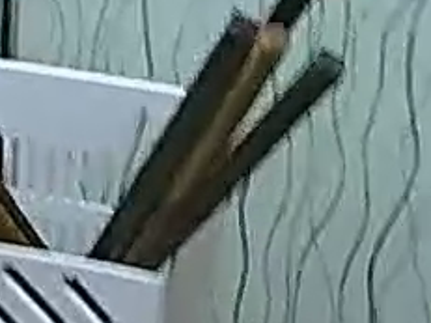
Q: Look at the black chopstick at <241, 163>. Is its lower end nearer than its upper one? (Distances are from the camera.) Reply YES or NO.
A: NO
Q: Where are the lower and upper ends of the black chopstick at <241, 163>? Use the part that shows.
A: <145, 269> and <338, 57>
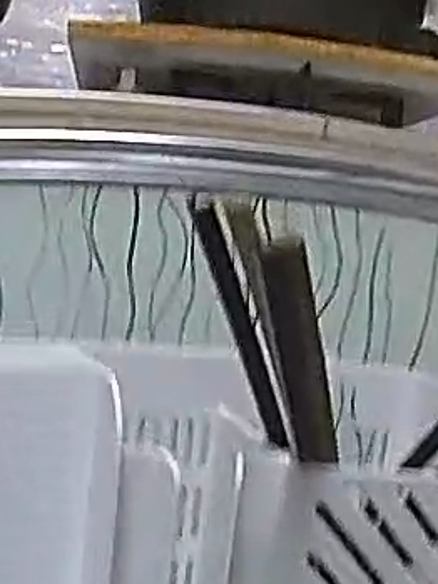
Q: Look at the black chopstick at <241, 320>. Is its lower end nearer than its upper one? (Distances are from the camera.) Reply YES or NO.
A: NO
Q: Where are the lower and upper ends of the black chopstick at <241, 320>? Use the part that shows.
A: <281, 446> and <197, 196>
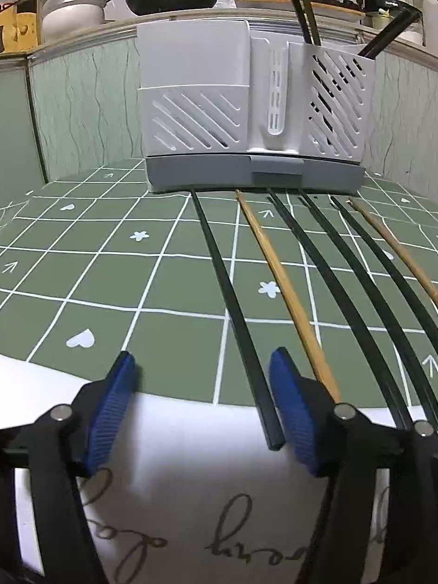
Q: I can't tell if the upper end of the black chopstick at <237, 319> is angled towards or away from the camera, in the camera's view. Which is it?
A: Away
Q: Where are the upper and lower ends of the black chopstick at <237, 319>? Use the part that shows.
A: <192, 190> and <278, 449>
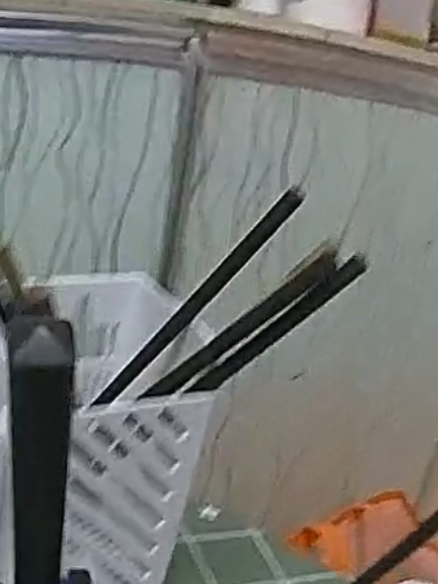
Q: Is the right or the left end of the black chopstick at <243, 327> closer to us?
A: Right
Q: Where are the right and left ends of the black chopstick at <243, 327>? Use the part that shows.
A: <338, 250> and <147, 403>
